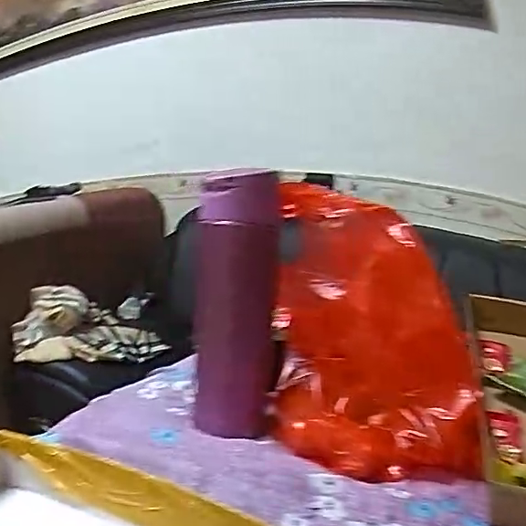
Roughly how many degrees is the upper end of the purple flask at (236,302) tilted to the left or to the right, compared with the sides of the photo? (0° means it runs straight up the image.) 3 degrees to the right
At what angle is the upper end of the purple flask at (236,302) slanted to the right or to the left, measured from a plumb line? 3 degrees to the right
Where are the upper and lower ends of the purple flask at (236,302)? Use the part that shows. (239,168) and (227,438)
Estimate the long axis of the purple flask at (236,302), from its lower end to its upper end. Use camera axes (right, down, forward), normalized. [0.08, -1.00, -0.04]
